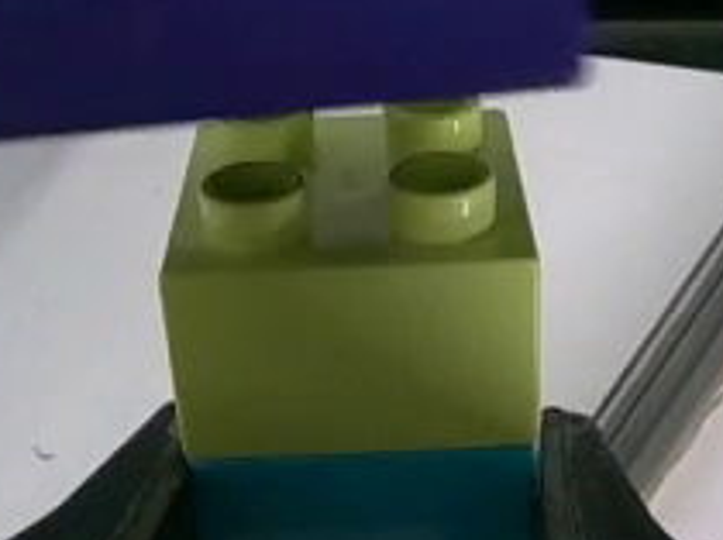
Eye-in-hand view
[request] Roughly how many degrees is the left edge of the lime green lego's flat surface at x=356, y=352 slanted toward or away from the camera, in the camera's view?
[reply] 0 degrees
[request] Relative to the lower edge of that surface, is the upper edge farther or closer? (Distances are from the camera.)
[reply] closer
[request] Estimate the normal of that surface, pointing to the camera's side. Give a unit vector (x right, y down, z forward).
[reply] x=0.00, y=0.46, z=-0.89
